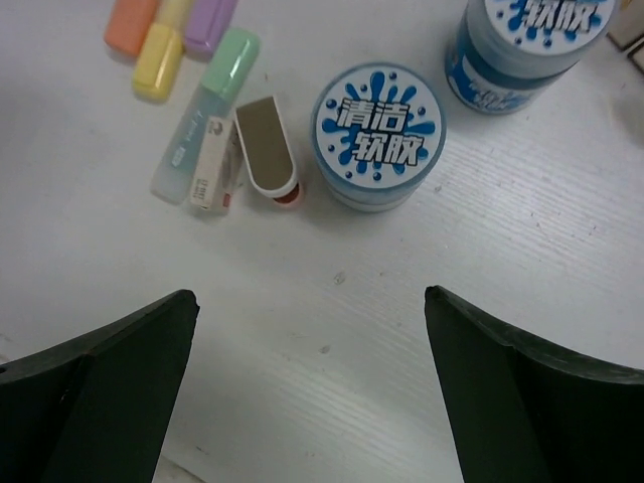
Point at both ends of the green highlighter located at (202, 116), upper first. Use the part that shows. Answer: (249, 31) and (158, 197)
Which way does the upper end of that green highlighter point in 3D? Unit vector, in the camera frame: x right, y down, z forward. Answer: [0.49, -0.87, -0.05]
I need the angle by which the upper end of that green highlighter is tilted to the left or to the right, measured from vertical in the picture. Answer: 29 deg to the right
